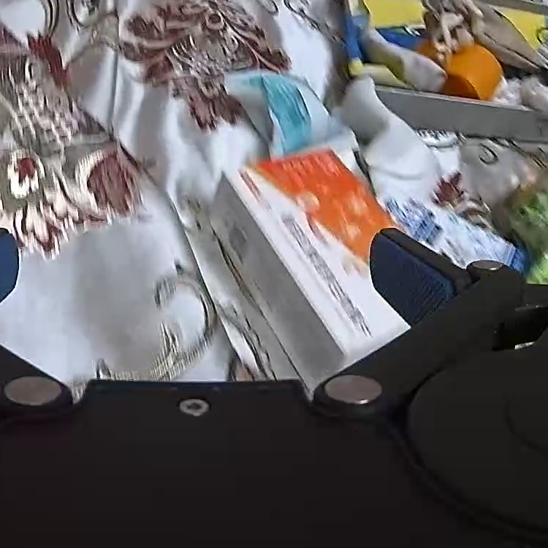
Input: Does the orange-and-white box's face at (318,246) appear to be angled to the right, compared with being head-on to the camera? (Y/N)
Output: Y
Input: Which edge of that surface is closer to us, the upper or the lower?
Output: lower
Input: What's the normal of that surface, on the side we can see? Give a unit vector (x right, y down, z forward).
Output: [0.24, -0.62, -0.75]
